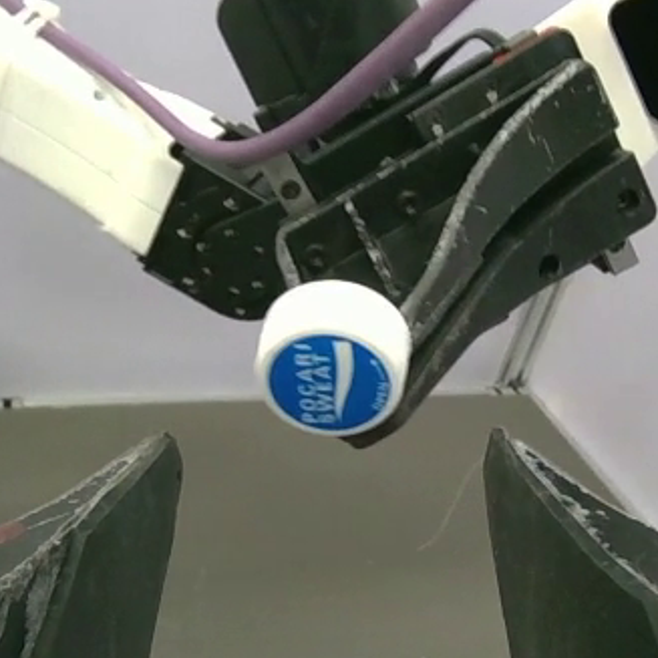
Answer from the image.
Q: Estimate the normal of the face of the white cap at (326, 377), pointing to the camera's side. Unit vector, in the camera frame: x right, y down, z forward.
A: [-0.13, 0.57, -0.81]
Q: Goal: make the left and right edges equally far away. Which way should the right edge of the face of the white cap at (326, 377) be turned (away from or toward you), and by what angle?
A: turn it away from me by 10 degrees
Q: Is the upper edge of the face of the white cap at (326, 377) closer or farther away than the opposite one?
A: closer
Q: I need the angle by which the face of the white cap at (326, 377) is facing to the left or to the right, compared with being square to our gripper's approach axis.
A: left by 7 degrees
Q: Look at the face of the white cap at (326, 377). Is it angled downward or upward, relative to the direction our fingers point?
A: up
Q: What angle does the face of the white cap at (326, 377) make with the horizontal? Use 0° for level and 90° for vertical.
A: 83 degrees
